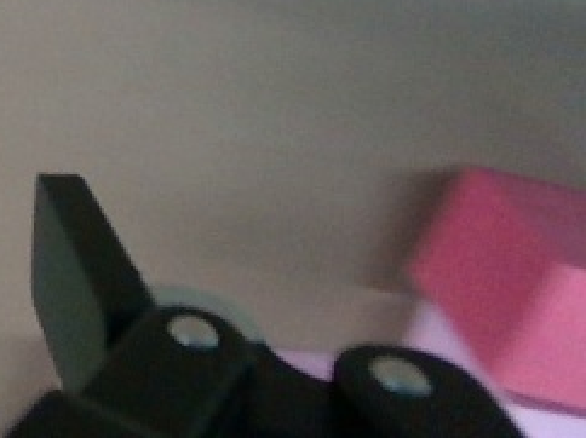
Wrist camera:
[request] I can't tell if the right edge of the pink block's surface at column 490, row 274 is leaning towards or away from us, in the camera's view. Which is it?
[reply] Towards
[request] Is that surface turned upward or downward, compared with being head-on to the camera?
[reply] Up
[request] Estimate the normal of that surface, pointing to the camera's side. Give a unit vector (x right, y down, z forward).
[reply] [-0.85, -0.17, -0.50]
